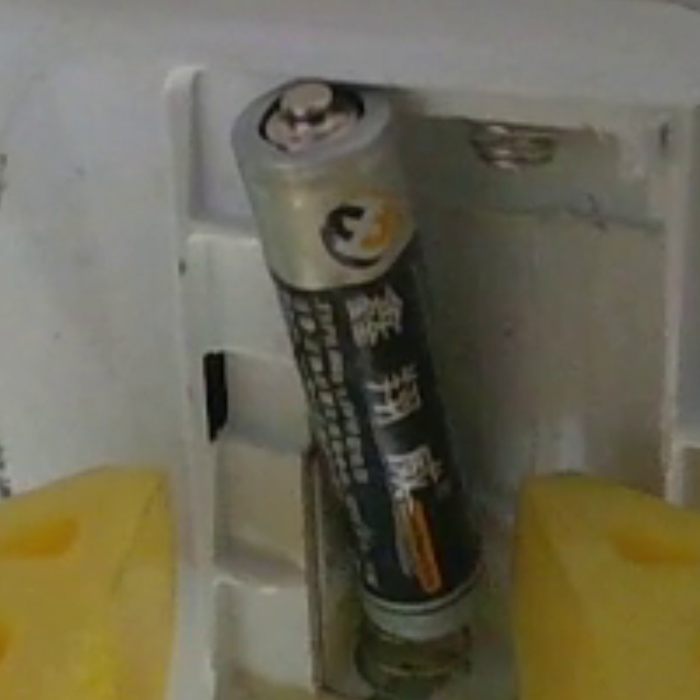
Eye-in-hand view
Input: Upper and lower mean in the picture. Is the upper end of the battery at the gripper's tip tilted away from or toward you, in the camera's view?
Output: Toward me.
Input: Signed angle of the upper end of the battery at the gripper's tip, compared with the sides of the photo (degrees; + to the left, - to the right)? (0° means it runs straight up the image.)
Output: 14
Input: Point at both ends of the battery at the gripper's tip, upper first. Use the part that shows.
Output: (301, 81) and (436, 640)
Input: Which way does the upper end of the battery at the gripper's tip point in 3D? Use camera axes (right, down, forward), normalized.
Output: [-0.21, -0.85, -0.48]
